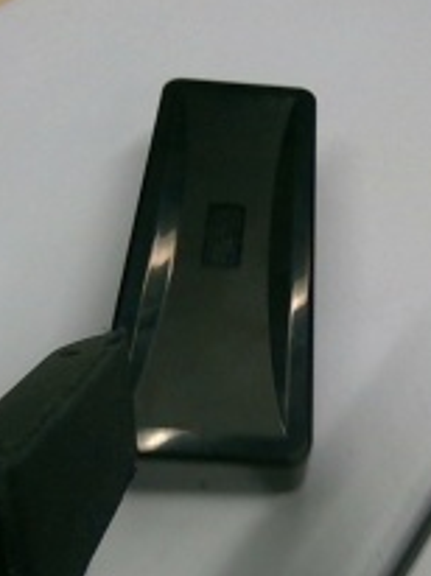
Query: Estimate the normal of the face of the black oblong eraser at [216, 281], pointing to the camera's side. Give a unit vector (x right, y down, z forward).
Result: [-0.05, -0.51, -0.86]
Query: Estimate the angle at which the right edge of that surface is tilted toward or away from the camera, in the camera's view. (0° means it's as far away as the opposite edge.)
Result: Toward by 3 degrees
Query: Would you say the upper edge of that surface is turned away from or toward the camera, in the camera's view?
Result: Away
